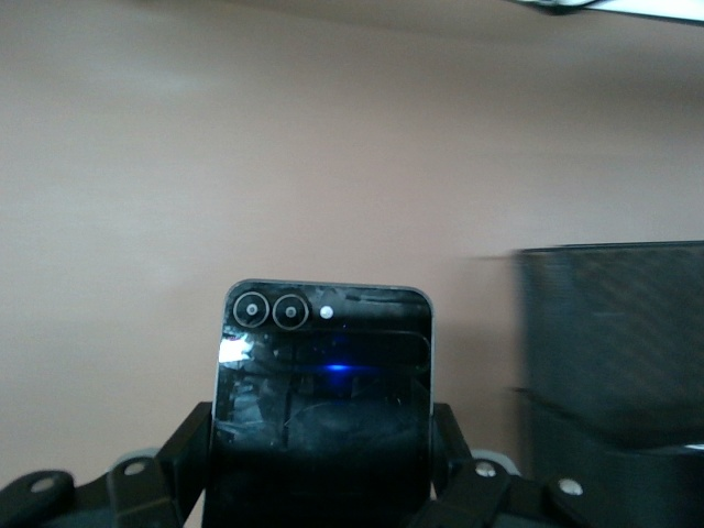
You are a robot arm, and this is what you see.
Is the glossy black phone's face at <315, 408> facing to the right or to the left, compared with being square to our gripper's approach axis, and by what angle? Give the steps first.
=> Normal (right, down, forward): [-0.02, -0.21, -0.98]
Fingers: [0.00, -0.11, 0.99]
Result: 1° to the left
